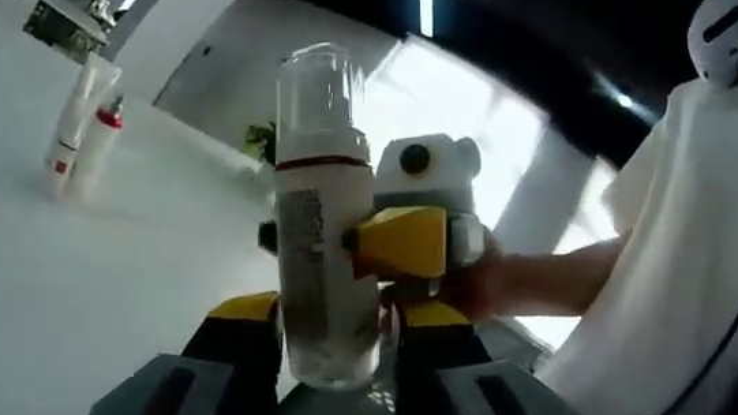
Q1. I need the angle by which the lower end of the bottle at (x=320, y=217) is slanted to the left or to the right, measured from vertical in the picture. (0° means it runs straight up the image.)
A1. 2 degrees right

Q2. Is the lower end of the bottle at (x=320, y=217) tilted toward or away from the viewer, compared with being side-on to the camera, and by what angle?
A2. 2 degrees away

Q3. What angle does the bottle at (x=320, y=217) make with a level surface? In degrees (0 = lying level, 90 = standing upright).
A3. 51 degrees

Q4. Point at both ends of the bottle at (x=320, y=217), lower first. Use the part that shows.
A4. (x=331, y=389) and (x=316, y=44)

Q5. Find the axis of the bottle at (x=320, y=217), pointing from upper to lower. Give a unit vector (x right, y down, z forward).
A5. (0.05, 1.00, 0.00)

